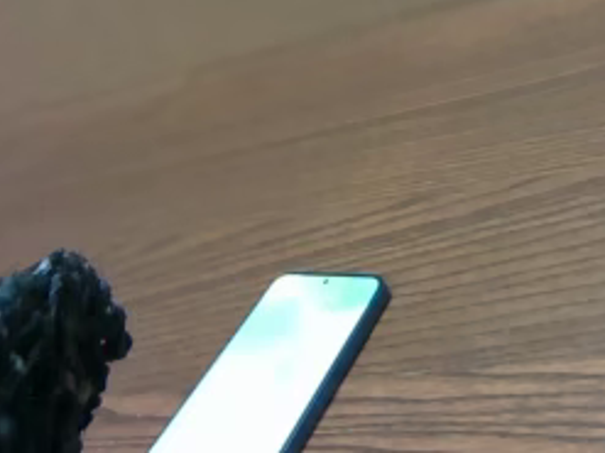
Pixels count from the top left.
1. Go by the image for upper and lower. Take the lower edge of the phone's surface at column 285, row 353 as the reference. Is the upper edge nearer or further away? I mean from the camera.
further away
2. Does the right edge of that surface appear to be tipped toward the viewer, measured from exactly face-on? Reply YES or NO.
YES
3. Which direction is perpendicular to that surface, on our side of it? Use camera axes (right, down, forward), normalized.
x=-0.48, y=-0.71, z=-0.51
